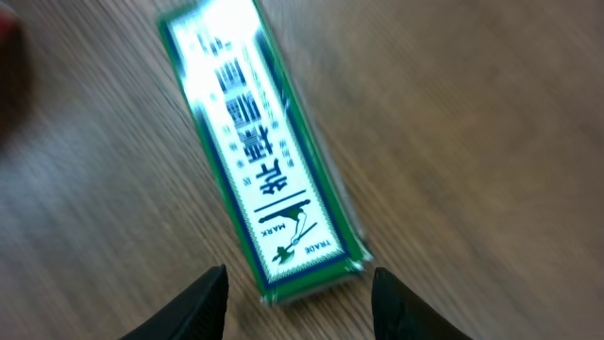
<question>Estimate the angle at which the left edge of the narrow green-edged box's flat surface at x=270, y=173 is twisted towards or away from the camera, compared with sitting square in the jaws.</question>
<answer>Away from the camera by 3 degrees</answer>
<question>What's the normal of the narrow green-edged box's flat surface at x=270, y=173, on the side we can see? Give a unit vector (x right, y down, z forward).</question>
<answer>(-0.04, -0.05, -1.00)</answer>
